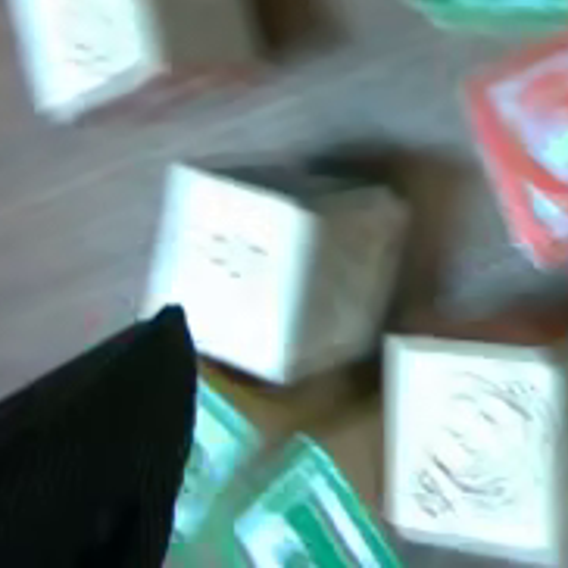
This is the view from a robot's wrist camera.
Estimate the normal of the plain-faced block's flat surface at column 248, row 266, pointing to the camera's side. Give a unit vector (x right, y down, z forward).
(-0.59, 0.15, -0.80)
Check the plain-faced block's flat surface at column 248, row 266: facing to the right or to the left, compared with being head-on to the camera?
to the left
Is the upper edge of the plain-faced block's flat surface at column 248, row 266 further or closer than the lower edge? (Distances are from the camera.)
closer
